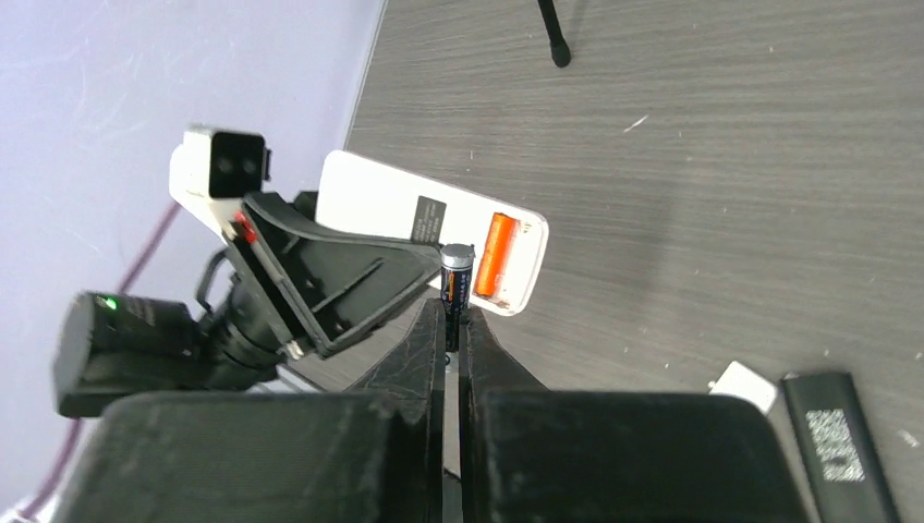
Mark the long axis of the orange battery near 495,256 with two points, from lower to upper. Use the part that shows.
483,296 and 506,215
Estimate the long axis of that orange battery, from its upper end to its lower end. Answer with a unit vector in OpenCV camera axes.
x=-0.25, y=0.92, z=0.30
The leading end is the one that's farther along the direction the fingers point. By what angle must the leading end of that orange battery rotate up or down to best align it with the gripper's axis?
turn it 58 degrees down
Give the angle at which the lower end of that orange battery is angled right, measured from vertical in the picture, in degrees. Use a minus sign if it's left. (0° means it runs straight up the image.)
-16
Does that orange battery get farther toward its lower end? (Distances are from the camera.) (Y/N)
Y
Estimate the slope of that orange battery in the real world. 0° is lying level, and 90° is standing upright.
14 degrees
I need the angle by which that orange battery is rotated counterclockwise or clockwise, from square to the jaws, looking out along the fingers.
17 degrees clockwise
